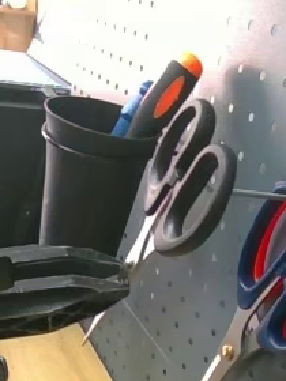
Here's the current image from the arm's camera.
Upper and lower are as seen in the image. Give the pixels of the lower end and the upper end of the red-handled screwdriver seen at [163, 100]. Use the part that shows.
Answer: [132, 141] and [196, 57]
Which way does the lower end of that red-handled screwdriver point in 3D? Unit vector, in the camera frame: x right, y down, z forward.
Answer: [-0.63, 0.76, 0.17]
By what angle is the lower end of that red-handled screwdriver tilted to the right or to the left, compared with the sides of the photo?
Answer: to the left by 38°
